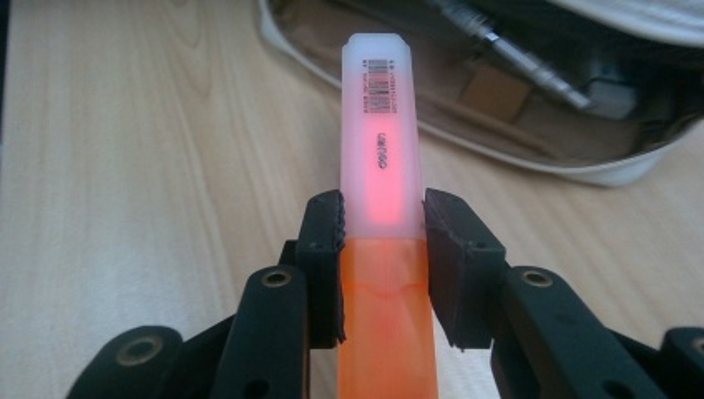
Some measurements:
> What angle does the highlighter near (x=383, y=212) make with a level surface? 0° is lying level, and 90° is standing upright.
1°
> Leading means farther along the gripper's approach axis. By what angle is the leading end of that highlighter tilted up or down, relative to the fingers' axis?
44° up
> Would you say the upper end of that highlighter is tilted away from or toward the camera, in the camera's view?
Away from the camera
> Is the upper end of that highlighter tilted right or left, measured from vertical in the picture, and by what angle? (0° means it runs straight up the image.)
2° left
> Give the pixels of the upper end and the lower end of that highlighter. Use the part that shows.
(x=375, y=32) and (x=391, y=398)
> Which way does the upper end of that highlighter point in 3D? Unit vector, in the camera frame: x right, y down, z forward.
(0.00, -0.88, 0.47)
